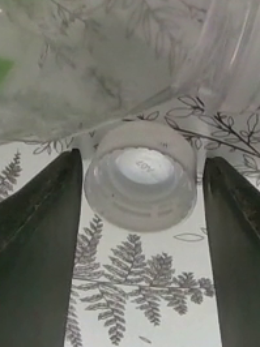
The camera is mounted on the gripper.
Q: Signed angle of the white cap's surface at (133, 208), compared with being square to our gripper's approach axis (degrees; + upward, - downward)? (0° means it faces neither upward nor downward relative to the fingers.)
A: 28
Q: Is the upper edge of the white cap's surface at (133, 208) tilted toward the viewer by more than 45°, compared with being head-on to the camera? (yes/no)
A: no
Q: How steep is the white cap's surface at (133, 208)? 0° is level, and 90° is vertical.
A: 10°
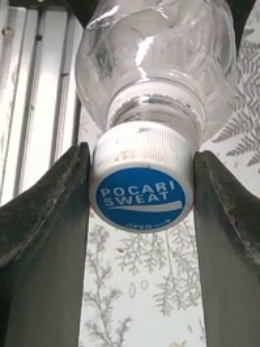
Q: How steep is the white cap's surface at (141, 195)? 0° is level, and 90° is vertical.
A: 53°
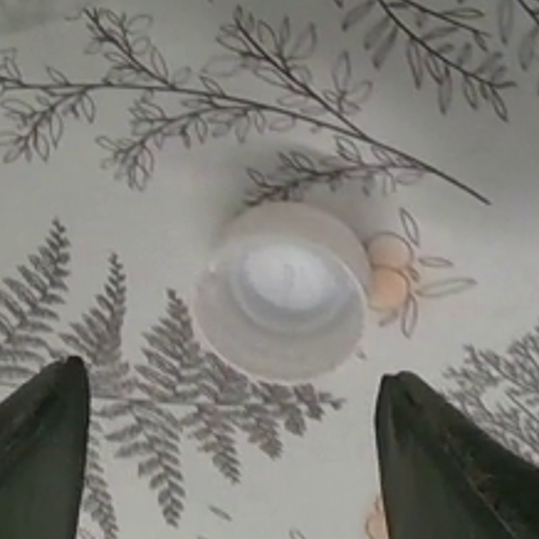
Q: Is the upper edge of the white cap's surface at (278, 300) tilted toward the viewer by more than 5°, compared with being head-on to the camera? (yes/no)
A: yes
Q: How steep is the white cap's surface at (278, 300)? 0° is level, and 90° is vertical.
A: 6°
